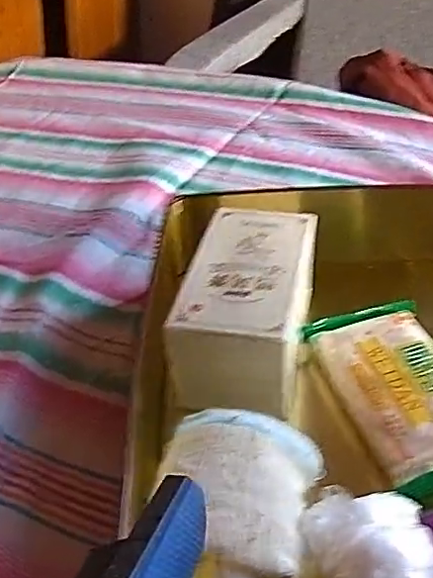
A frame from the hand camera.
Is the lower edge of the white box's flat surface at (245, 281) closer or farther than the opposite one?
closer
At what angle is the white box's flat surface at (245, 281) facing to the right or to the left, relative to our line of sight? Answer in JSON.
{"direction": "left", "degrees": 4}
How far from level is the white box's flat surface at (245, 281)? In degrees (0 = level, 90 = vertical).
2 deg
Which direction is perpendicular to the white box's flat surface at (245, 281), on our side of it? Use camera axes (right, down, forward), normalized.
[-0.08, -0.78, -0.62]
